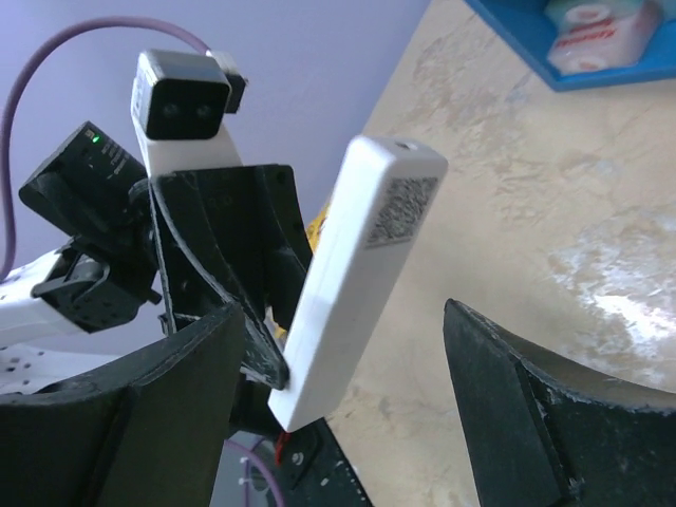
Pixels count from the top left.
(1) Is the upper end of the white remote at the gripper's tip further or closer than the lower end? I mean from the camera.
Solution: closer
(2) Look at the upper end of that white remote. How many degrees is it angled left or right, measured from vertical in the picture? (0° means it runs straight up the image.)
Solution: 19° right
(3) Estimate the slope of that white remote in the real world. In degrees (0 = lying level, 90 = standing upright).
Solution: 20°
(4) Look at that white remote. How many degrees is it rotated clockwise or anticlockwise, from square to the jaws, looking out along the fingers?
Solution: 16° clockwise
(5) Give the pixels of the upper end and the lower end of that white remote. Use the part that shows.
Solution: (401, 137) and (296, 435)
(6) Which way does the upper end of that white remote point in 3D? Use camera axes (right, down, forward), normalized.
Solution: x=0.26, y=-0.82, z=-0.52
